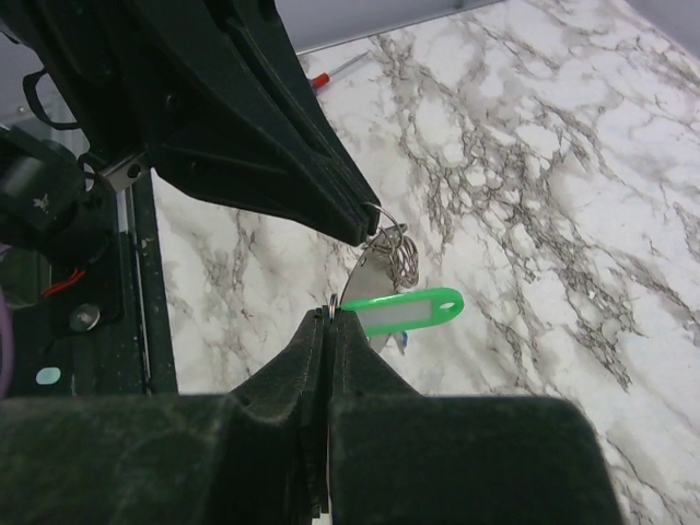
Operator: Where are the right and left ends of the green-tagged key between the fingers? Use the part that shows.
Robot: (463,302) and (344,322)
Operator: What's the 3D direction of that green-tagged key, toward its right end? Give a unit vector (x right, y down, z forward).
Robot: [0.99, -0.15, 0.05]
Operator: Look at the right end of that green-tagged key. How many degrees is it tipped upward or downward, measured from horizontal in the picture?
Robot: 9 degrees up
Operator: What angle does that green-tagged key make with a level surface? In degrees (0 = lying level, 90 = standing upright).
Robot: 3 degrees
